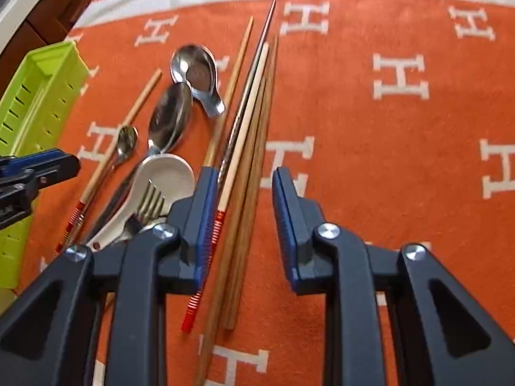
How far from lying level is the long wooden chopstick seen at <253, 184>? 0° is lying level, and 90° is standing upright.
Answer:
0°
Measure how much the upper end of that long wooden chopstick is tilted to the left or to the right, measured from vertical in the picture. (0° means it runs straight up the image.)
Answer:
Right by 10°
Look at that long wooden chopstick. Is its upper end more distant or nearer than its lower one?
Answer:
More distant
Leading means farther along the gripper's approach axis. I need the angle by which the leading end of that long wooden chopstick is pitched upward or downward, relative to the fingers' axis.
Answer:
Up by 43°
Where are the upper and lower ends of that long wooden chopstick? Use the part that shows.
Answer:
<276, 35> and <226, 329>
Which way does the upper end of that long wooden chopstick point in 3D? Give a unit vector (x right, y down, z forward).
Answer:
[0.15, -0.96, 0.24]
